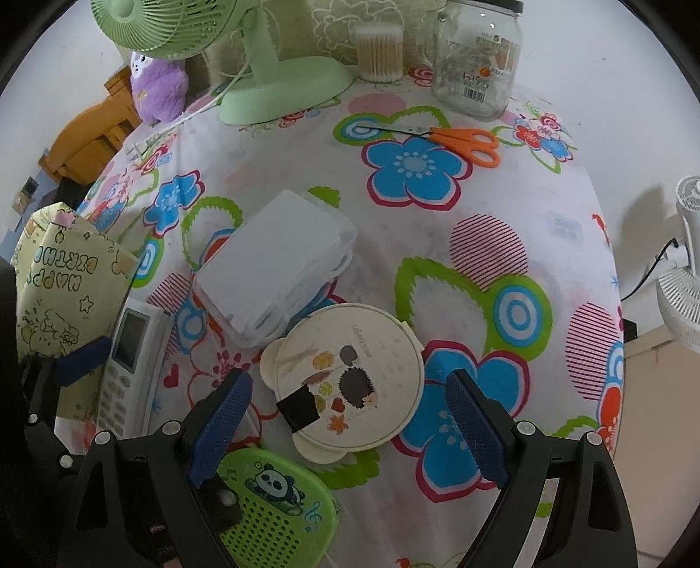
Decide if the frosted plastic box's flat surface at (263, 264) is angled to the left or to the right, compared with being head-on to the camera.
To the left.
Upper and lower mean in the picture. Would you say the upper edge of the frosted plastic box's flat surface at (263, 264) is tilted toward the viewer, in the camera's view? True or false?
False.
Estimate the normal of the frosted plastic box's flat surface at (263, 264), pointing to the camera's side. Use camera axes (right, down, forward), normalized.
(-0.12, -0.39, -0.91)
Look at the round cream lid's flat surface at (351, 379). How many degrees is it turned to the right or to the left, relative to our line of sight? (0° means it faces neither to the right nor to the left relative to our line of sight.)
To the left by 8°.
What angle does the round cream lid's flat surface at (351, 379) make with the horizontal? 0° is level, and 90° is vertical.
2°.
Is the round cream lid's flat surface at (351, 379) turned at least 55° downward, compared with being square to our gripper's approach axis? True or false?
False.
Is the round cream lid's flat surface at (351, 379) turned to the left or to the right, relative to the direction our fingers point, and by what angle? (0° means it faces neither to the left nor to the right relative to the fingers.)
To the left by 11°.
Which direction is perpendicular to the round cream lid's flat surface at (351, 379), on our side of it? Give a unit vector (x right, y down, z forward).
(-0.14, -0.42, -0.90)
